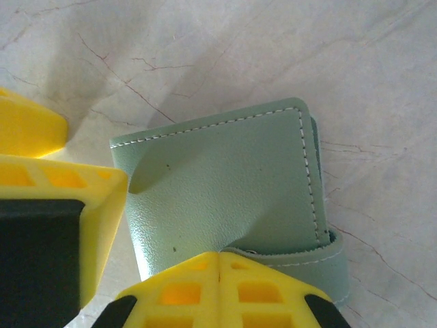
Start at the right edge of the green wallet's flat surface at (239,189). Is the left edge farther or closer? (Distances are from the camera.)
farther
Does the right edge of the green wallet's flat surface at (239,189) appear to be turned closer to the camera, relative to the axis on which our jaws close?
yes
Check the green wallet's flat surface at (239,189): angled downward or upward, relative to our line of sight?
down
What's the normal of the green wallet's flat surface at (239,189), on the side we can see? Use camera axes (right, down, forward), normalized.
(-0.25, 0.16, -0.95)
